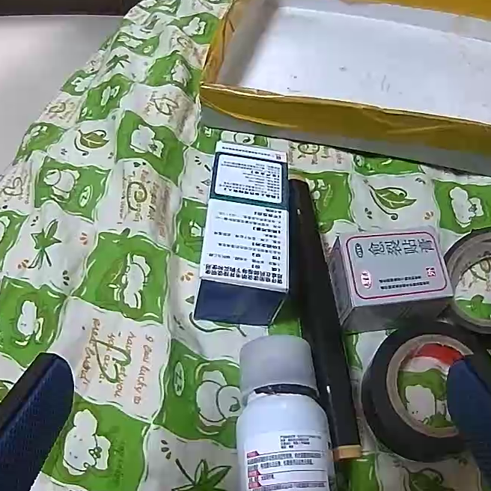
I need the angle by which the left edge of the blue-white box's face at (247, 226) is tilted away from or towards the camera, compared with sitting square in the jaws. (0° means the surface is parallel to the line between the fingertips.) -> 10 degrees towards the camera
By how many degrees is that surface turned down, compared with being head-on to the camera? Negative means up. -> -37
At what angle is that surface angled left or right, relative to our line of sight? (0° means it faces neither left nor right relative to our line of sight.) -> 11 degrees right
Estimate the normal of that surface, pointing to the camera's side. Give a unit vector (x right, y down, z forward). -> x=0.16, y=-0.56, z=-0.81
